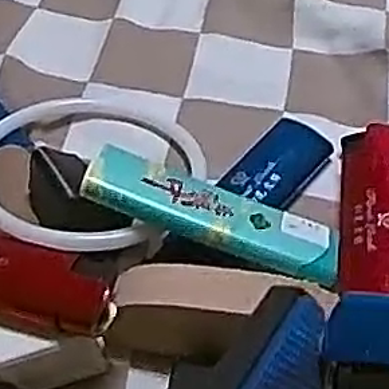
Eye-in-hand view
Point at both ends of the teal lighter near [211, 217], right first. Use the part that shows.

[338, 266] and [87, 163]

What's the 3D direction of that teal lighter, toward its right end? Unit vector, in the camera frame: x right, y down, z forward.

(0.93, 0.37, -0.01)

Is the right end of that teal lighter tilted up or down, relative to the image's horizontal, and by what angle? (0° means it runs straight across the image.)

Down by 22 degrees

